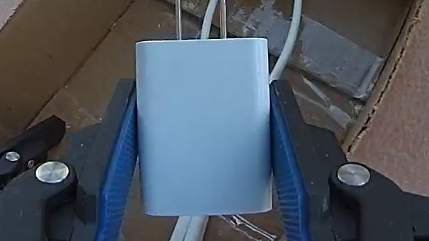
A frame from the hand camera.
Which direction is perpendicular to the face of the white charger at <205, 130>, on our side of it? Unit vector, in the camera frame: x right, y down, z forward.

[0.01, 0.09, -1.00]

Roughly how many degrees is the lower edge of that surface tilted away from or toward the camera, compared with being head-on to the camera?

6 degrees away

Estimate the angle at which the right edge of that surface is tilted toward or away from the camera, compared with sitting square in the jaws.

1 degree toward

